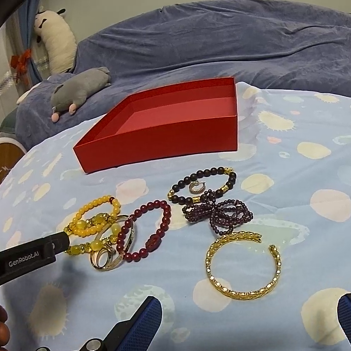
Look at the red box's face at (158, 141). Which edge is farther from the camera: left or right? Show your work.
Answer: Normal (right, down, forward): [-0.16, 0.62, -0.77]
Result: left
